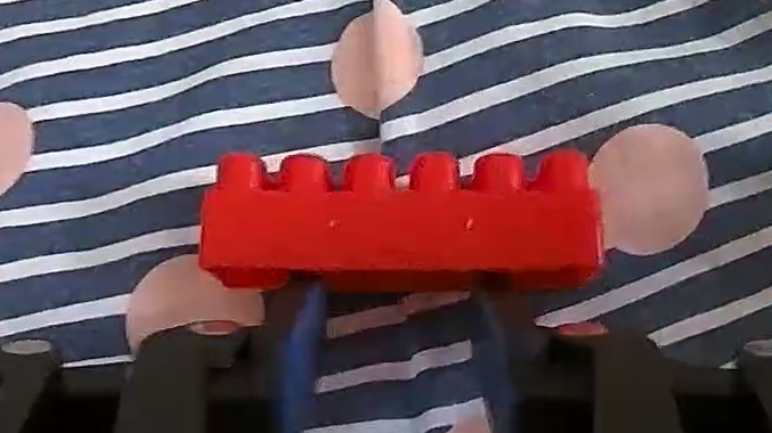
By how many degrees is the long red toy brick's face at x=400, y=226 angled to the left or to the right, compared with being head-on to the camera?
1° to the right

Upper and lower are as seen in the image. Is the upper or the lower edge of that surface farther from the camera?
the upper edge

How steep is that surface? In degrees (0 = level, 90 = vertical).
4°

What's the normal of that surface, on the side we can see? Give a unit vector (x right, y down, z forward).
x=-0.01, y=-0.28, z=-0.96

